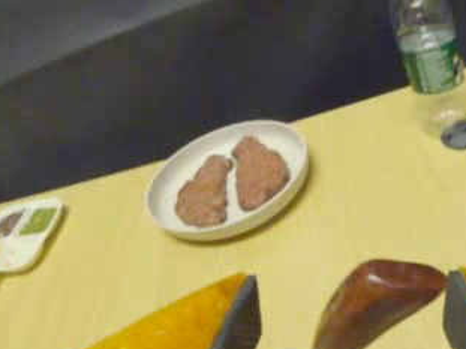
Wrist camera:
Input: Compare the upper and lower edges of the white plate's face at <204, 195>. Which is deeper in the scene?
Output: The upper edge
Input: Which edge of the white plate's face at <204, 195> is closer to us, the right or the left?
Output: The right edge
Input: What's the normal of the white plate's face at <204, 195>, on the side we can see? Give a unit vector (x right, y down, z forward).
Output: [-0.42, -0.71, -0.56]
